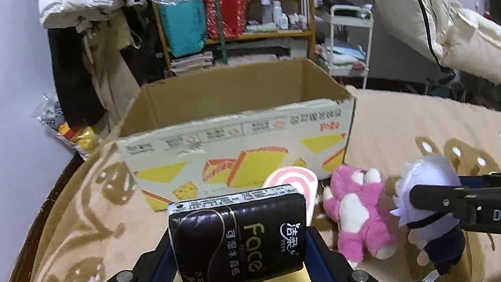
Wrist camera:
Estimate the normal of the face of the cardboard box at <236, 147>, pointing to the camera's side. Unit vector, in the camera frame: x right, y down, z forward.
x=0.20, y=0.60, z=-0.77
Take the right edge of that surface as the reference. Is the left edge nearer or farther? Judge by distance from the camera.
nearer
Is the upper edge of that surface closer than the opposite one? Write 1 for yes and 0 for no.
1
